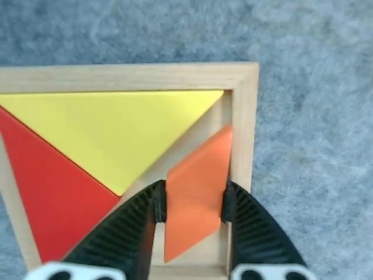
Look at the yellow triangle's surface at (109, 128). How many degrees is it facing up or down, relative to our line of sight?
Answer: 22° down
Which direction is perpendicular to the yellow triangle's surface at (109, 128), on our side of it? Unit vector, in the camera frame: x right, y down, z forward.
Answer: (-0.04, 0.39, -0.92)
